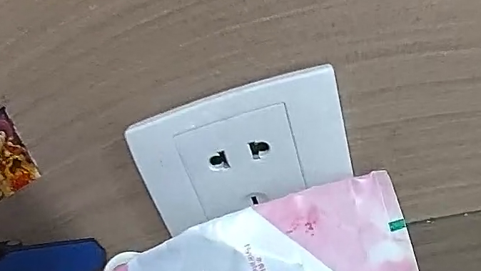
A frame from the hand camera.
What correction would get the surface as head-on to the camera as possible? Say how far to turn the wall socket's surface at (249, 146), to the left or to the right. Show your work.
Normal (right, down, forward): [-0.11, 0.30, -0.95]
Result: turn it right by 5°
